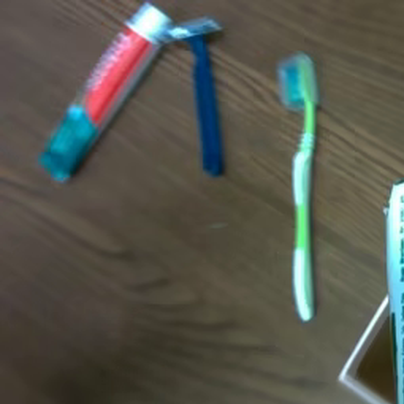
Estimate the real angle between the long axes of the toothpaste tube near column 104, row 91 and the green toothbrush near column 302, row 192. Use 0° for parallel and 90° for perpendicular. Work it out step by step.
Ends: upper column 160, row 11; lower column 47, row 174
Axis, lower to upper (right, down, forward): (0.52, -0.82, -0.23)
Other ends: upper column 304, row 53; lower column 302, row 321
Other axis, lower to upper: (0.06, -0.97, 0.24)
Result: 39°.

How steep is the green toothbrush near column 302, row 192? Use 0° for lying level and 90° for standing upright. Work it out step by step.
Ends: upper column 304, row 53; lower column 302, row 321
Axis, lower to upper (right, down, forward): (0.06, -0.97, 0.24)
Up: (-0.58, -0.23, -0.78)
Result: 0°.

